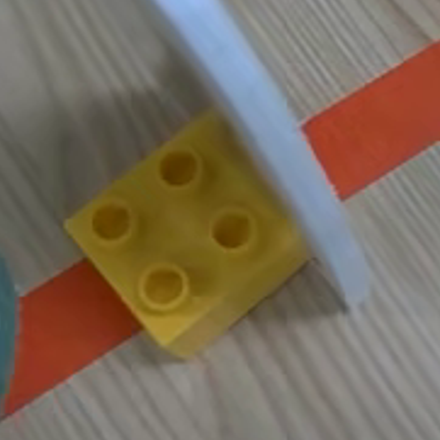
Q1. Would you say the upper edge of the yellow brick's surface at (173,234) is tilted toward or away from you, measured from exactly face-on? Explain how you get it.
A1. Normal (right, down, forward): [-0.23, -0.19, -0.95]
Result: away

